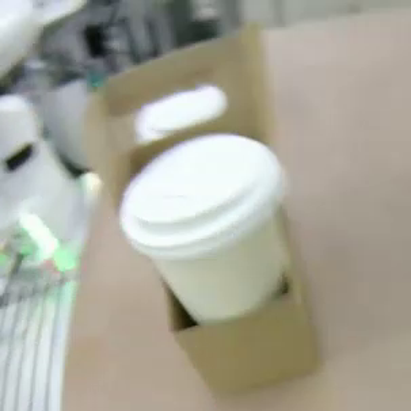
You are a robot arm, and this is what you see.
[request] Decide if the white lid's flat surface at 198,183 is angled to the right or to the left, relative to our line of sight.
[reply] to the left
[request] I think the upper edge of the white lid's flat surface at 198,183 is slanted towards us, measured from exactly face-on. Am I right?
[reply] no
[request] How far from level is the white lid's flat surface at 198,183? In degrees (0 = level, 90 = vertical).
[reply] 2 degrees
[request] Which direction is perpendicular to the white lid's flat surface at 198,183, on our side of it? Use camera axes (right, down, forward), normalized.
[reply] [-0.30, -0.72, -0.62]
